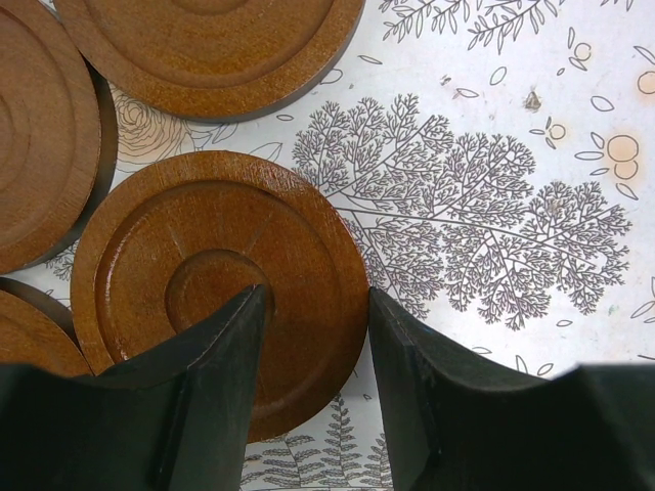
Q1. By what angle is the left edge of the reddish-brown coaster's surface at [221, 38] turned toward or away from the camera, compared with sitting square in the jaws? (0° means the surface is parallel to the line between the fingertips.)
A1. 2 degrees away from the camera

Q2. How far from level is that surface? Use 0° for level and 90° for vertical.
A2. 5 degrees

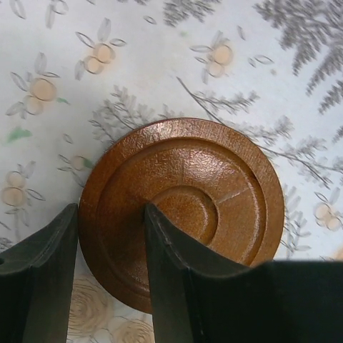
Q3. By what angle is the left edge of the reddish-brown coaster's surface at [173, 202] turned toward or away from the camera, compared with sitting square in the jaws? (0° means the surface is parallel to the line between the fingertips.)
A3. 1 degree away from the camera

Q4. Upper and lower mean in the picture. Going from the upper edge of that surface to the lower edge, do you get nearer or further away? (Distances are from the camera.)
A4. further away

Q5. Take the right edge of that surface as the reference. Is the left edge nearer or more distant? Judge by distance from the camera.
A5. nearer

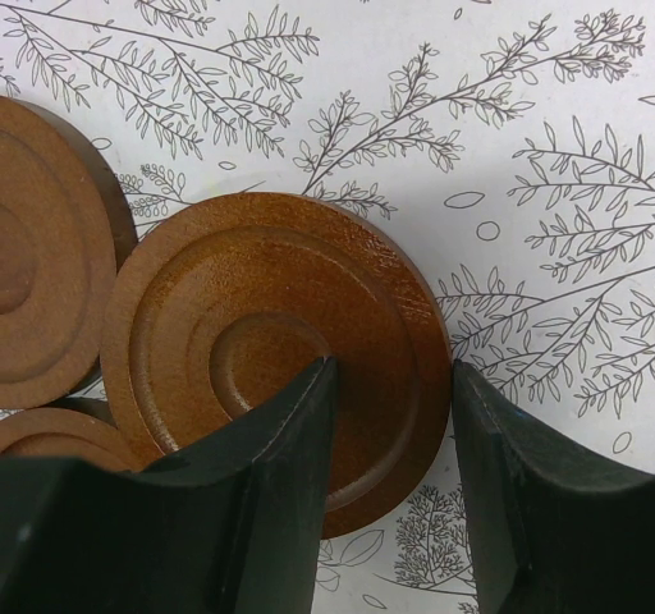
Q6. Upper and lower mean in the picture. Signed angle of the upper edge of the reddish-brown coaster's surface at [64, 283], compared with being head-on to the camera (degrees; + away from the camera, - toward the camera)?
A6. -7

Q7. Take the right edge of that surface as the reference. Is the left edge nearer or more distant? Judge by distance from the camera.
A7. more distant

